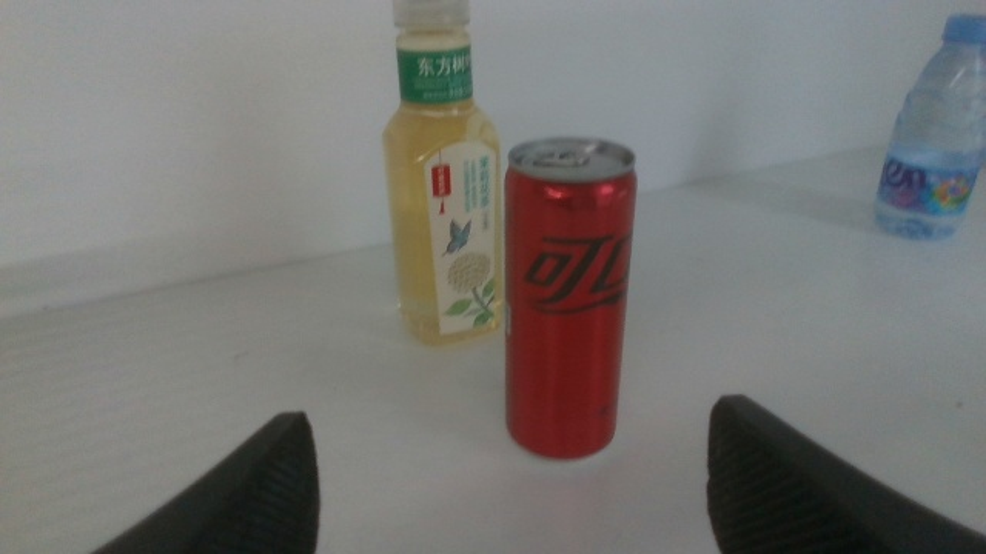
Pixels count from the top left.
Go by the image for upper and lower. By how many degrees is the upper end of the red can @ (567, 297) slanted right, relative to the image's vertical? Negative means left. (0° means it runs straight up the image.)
1

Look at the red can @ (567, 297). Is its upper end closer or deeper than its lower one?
closer

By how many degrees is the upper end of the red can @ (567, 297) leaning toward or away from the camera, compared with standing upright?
toward by 1°

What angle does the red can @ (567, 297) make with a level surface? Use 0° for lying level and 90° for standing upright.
88°

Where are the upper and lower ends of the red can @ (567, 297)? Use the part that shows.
(570, 138) and (564, 458)

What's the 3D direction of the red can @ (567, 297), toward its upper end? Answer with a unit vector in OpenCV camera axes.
[-0.03, -0.88, -0.48]

